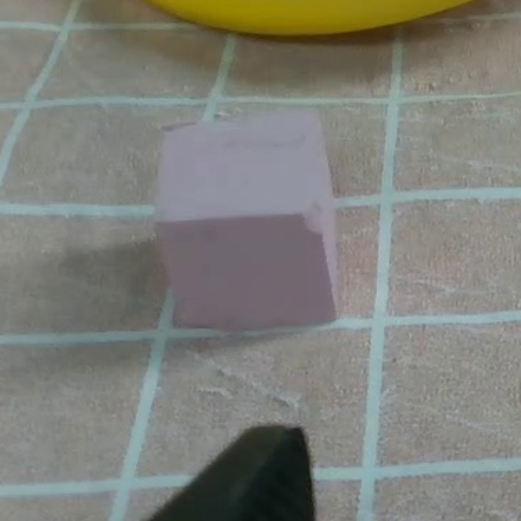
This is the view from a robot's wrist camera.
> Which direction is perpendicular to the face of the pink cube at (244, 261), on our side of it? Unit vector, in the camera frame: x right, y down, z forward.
[-0.08, 0.70, -0.71]
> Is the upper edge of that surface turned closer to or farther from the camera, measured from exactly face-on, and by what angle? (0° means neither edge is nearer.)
45 degrees closer
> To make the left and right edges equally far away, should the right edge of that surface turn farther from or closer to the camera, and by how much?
turn it 7 degrees farther from the camera
